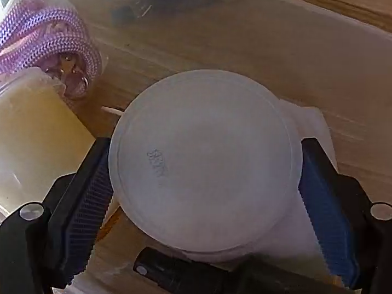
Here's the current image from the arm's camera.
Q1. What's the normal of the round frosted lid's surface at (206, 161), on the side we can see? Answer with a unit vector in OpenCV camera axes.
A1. x=-0.38, y=-0.33, z=-0.86

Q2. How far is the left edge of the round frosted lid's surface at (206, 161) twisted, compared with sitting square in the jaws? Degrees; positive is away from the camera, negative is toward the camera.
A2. 21

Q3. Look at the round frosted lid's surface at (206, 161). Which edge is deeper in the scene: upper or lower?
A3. Upper.

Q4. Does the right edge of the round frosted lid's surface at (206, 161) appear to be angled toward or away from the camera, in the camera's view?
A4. Toward.

